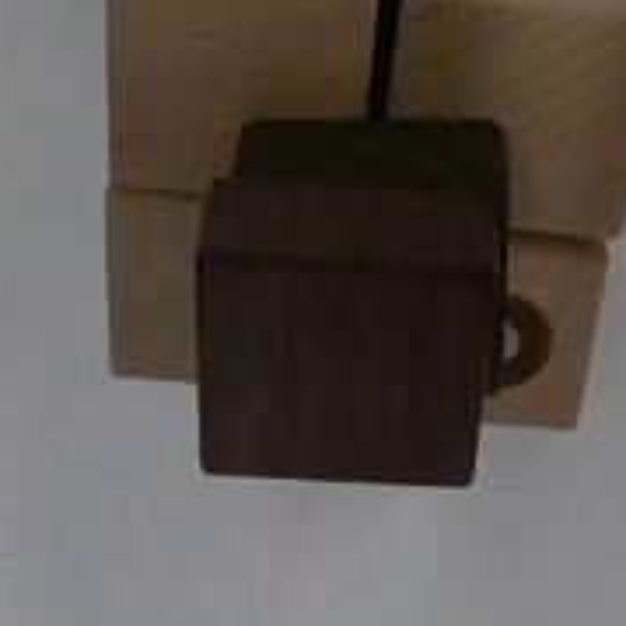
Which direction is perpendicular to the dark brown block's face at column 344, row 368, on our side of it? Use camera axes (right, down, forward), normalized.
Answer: (-0.08, 0.60, -0.80)
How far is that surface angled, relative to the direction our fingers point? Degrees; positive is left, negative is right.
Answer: 3
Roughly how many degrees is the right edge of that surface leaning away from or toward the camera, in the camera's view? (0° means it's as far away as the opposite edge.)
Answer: 5 degrees toward the camera
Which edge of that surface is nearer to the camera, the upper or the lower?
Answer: the upper edge
